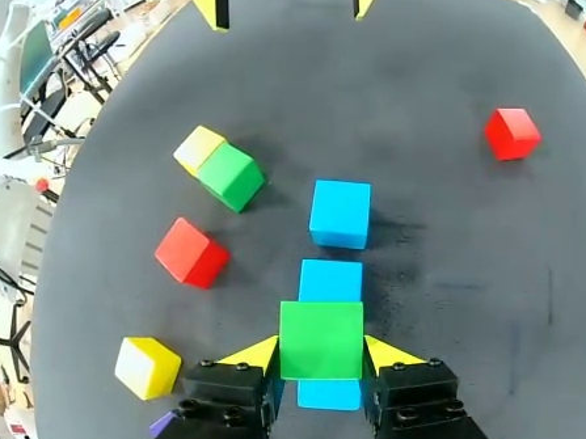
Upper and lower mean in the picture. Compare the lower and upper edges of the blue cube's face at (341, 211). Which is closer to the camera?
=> Lower.
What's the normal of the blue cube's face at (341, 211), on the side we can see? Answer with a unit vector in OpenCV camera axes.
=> x=-0.21, y=-0.36, z=-0.91
